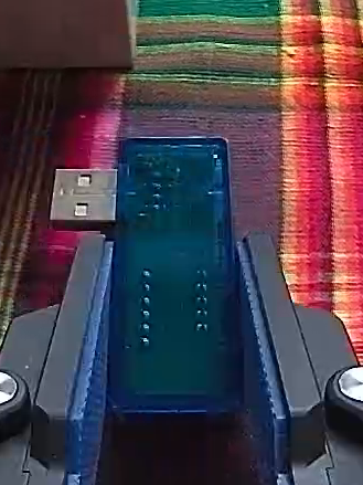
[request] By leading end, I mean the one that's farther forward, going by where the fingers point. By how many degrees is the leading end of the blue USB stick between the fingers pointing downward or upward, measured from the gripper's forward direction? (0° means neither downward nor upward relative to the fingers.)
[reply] 48 deg up.
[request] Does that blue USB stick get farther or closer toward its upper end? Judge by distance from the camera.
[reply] Farther.
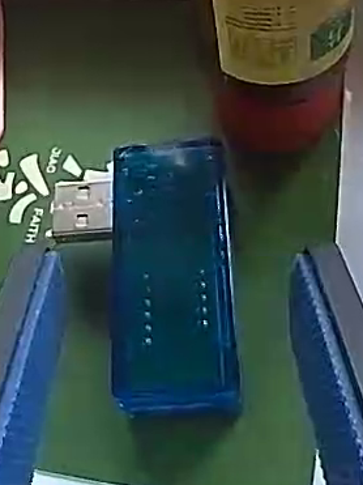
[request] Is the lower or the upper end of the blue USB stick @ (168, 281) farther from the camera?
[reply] Upper.
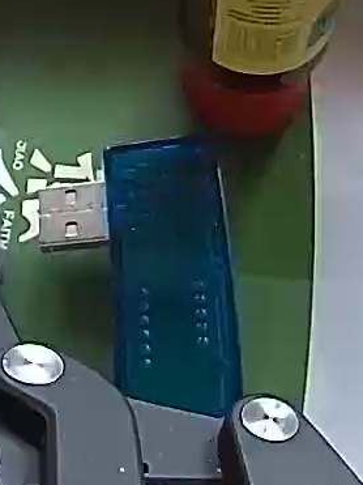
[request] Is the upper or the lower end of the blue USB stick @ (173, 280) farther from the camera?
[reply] Upper.
